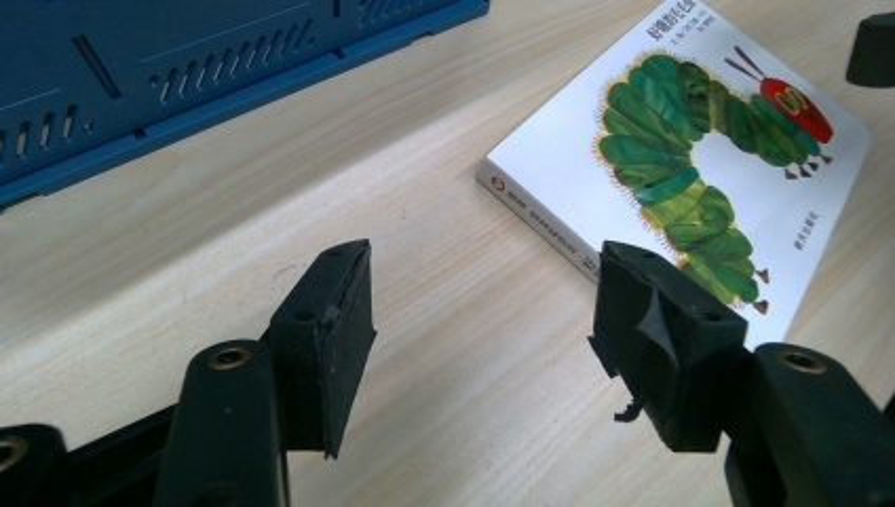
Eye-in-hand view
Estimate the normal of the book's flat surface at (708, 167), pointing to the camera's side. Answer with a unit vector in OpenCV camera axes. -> (0.22, -0.39, -0.89)
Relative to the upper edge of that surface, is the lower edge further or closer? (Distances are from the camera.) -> Closer.
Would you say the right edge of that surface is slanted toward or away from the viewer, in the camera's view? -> Away from the viewer.
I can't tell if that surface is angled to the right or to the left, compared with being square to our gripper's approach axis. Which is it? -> To the right.
